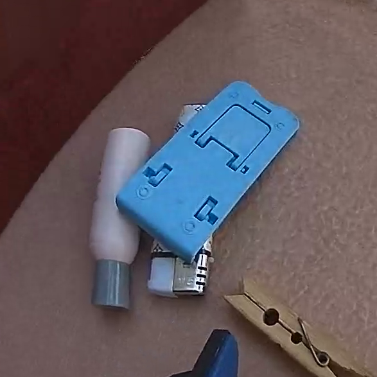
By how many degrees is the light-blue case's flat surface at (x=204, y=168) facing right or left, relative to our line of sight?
6 degrees right

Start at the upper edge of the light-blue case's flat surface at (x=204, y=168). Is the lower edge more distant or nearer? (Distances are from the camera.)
nearer

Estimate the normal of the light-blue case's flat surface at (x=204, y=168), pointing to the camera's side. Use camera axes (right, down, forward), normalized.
x=0.06, y=-0.45, z=-0.89

